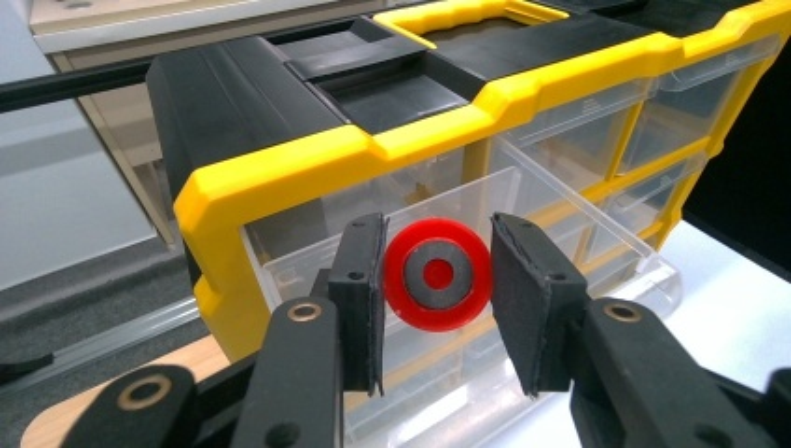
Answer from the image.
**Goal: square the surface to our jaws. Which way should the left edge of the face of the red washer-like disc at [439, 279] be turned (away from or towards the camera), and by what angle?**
Turn it 1 degree away from the camera.

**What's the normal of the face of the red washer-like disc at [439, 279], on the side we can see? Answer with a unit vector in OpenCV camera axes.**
(0.02, -0.16, -0.99)

